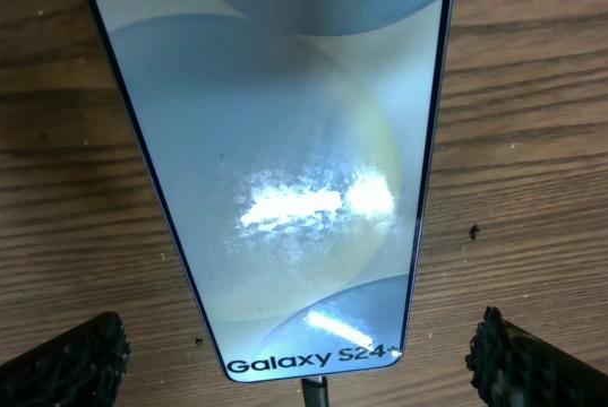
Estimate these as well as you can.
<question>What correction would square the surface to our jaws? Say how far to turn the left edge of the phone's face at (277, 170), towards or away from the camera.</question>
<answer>Turn it 6° away from the camera.</answer>
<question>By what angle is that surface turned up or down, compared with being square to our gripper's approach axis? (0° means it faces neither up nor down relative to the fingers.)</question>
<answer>8° down.</answer>
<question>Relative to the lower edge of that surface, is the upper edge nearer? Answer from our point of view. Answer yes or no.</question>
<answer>Yes.</answer>
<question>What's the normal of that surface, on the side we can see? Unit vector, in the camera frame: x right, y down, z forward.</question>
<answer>[0.09, 0.56, -0.82]</answer>
